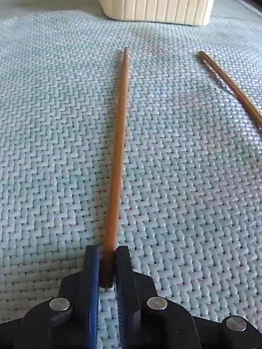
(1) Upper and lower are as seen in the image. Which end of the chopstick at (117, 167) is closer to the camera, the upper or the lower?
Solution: the lower end
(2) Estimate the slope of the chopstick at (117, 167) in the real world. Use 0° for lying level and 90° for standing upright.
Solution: 1°
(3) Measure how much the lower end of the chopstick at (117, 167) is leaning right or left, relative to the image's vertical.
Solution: 5° left
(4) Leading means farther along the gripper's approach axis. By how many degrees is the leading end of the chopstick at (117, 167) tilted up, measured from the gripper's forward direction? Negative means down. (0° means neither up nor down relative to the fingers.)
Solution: 42
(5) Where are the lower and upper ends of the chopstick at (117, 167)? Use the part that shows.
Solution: (105, 287) and (127, 48)
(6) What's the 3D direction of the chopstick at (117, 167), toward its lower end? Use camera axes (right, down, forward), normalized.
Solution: [-0.04, 0.80, -0.60]
